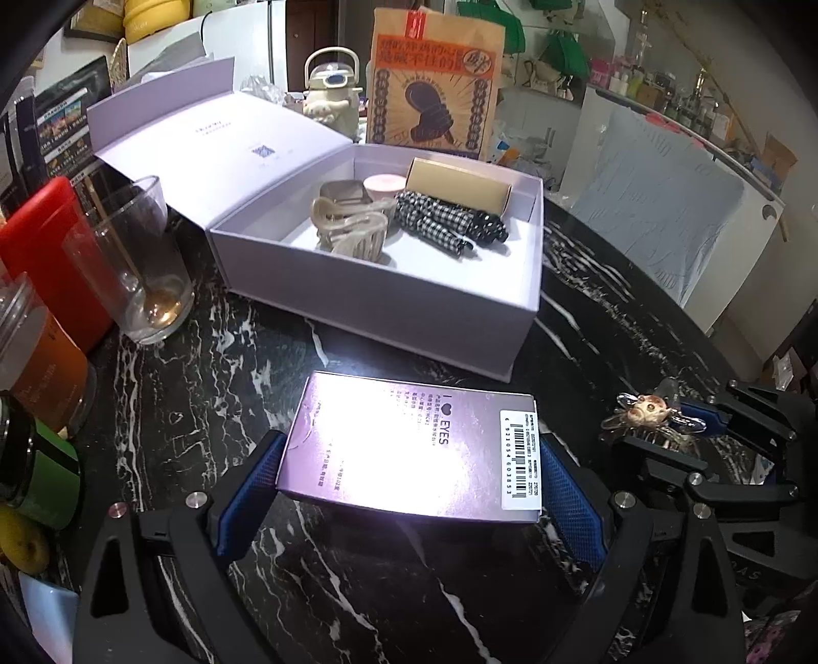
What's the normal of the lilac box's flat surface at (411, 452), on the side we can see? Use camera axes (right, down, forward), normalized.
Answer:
x=0.01, y=-0.65, z=-0.76
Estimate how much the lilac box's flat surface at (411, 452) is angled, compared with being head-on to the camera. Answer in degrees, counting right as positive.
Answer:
1
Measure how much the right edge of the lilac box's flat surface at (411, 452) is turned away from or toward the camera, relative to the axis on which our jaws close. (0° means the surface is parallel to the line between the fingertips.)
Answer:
0 degrees
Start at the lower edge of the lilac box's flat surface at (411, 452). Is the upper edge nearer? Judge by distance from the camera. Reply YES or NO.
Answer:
NO
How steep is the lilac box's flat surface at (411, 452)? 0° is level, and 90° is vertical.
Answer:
3 degrees
